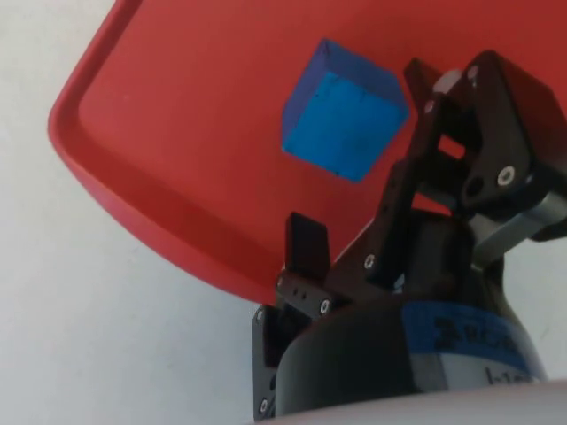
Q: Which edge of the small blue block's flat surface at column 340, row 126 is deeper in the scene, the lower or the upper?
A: the lower edge
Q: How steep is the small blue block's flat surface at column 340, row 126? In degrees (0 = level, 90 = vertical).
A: 1 deg
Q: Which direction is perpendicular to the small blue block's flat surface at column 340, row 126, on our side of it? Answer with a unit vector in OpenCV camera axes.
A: x=-0.03, y=0.62, z=-0.79
